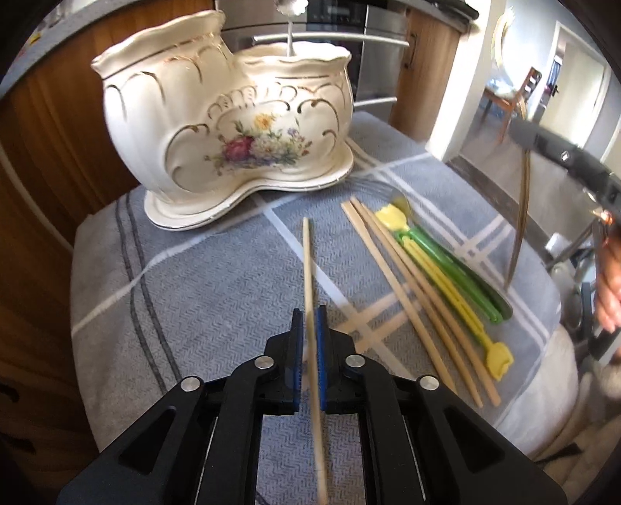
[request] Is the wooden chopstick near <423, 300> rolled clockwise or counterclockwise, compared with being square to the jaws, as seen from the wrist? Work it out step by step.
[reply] Ends: upper <352, 197>; lower <481, 407>
Axis, lower to upper (right, down, forward): x=-0.40, y=-0.77, z=0.50
Fingers: x=-0.01, y=-0.25, z=0.97
Result: CCW
